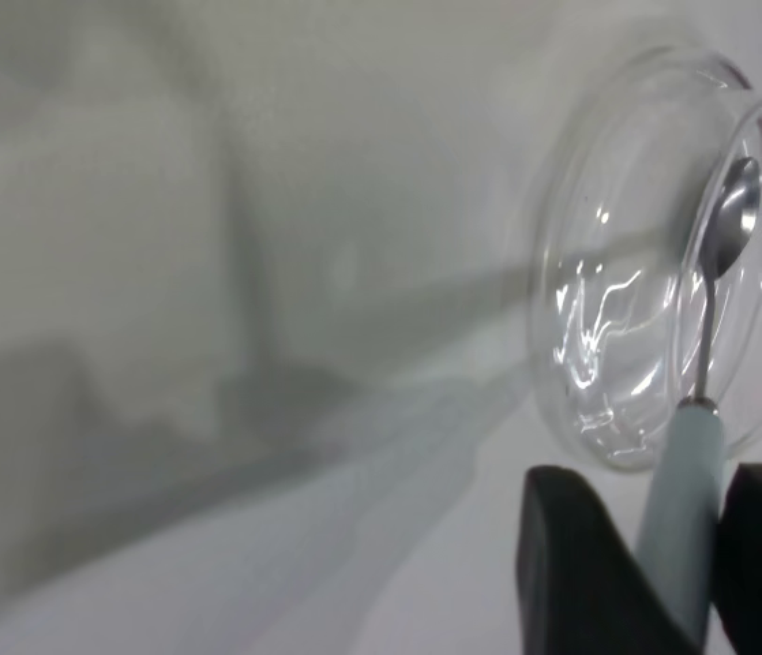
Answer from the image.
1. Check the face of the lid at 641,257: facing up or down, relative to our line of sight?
down
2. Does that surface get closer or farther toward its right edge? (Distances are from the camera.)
farther
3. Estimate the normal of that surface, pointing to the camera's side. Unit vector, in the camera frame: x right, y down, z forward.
x=0.70, y=0.20, z=-0.69
